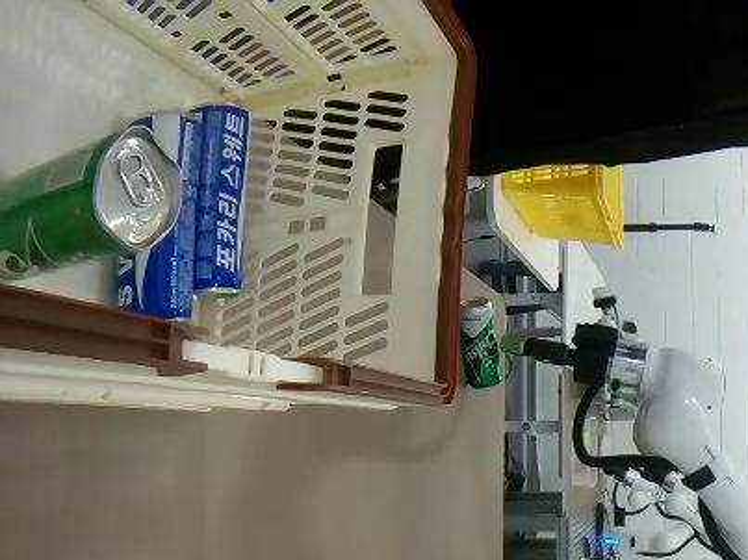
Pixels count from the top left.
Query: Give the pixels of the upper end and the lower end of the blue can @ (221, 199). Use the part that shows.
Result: (229, 104) and (218, 295)
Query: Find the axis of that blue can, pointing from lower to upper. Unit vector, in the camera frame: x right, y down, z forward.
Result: (-0.01, -1.00, 0.09)
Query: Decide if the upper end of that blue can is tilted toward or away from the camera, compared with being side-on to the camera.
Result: Away from the camera.
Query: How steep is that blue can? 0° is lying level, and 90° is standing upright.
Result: 0 deg.
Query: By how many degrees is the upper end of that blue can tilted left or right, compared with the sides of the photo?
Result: 3 deg right.
